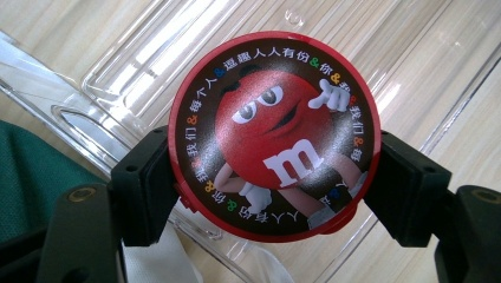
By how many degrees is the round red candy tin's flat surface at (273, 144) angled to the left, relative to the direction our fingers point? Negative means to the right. 0
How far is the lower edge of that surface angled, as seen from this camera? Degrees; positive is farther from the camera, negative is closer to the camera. 0
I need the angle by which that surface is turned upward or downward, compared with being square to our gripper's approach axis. 18° up.
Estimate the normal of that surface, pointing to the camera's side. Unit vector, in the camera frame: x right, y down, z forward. (0.00, -0.01, -1.00)
